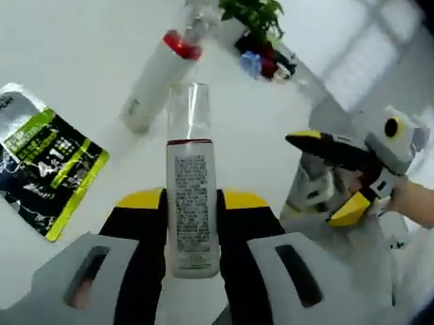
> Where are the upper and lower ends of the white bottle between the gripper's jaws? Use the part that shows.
(187, 83) and (195, 277)
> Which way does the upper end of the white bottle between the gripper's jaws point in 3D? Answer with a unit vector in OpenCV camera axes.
x=-0.08, y=-0.99, z=0.11
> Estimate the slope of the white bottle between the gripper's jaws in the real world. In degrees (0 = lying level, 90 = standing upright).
22 degrees
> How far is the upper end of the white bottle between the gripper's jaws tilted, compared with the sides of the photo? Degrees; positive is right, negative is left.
-2
